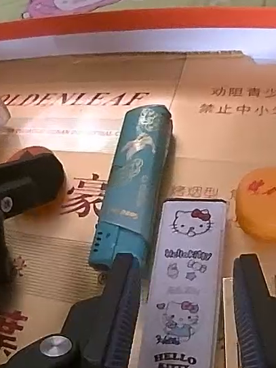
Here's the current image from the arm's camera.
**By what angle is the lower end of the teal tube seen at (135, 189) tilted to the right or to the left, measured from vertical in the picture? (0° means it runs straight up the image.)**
Left by 14 deg

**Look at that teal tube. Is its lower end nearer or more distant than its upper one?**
Nearer

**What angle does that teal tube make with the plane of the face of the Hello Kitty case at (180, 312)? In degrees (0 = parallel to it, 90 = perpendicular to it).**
0 deg

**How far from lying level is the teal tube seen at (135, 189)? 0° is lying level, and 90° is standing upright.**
3 deg

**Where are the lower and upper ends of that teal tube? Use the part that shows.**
(115, 274) and (157, 103)

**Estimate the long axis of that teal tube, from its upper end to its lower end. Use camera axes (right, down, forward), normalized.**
x=-0.20, y=0.81, z=-0.55

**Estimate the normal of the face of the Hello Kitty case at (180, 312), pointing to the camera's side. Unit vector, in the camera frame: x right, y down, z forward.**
x=-0.22, y=-0.59, z=-0.78

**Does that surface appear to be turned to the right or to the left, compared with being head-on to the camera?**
Left

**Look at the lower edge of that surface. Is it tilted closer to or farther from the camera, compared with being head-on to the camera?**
Closer

